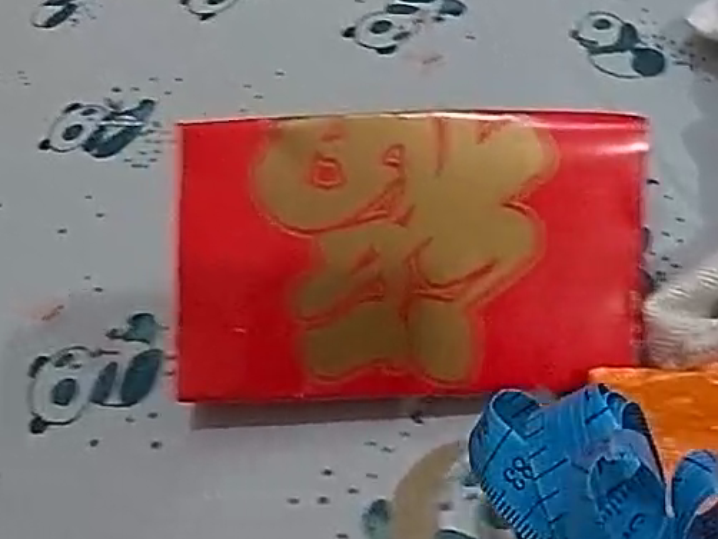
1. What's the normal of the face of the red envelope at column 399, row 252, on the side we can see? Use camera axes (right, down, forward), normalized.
x=-0.13, y=0.06, z=-0.99
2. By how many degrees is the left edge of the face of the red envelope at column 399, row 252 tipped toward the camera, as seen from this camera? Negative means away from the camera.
-5
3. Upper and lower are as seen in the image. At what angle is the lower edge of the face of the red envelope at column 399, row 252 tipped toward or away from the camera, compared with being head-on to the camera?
away from the camera by 3°
